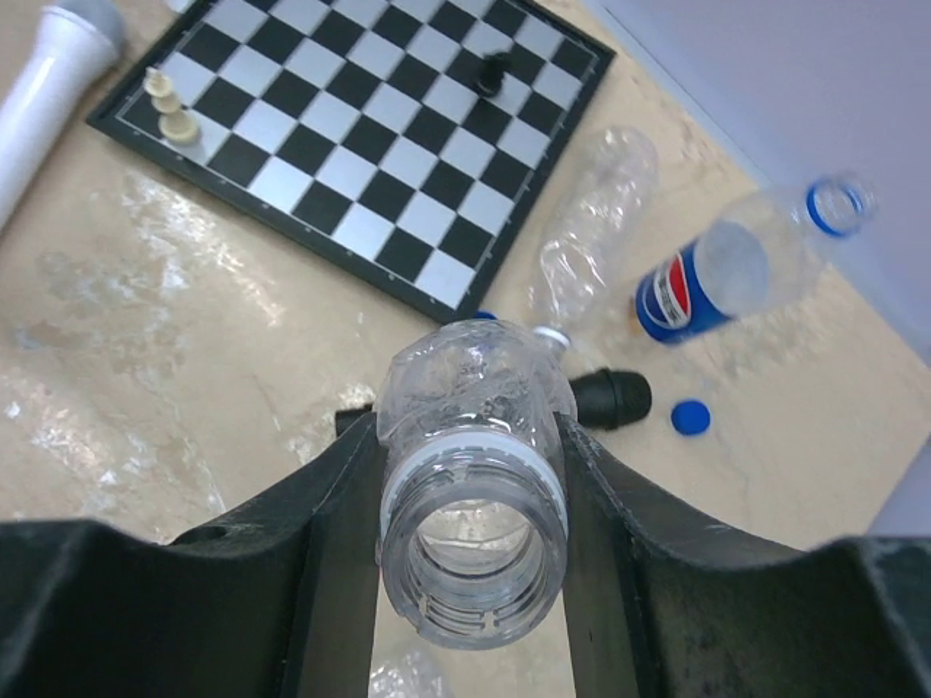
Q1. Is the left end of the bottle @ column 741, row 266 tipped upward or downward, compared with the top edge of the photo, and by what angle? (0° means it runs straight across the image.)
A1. 30° downward

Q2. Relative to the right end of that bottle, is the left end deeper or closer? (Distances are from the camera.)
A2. deeper

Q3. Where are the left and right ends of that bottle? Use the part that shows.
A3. column 631, row 331 and column 872, row 189

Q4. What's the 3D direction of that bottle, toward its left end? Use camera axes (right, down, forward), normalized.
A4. [-0.30, 0.30, 0.90]

